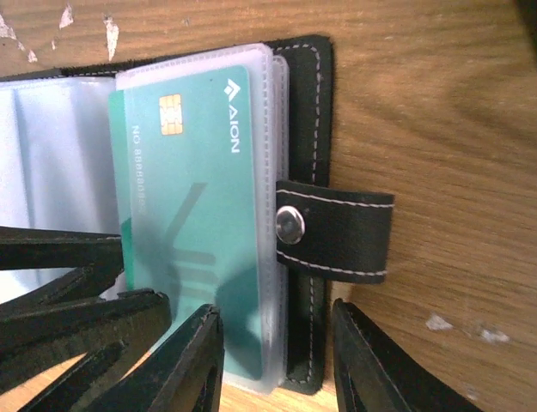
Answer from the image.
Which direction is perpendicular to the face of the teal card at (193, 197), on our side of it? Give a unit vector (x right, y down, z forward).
x=-0.49, y=0.12, z=-0.87
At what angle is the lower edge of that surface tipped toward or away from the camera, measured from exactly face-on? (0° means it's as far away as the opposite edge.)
8° away
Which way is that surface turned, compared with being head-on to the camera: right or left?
Left
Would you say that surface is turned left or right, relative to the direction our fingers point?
Left
